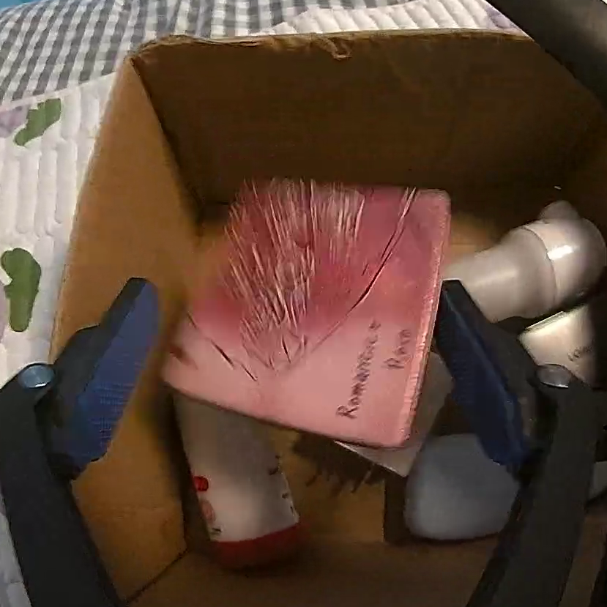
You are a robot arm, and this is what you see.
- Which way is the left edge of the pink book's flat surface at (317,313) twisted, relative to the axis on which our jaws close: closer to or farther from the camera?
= Farther from the camera.
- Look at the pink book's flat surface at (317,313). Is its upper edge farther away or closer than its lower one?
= Farther away.
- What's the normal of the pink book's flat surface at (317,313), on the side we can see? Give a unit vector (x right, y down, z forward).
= [-0.16, -0.30, -0.94]
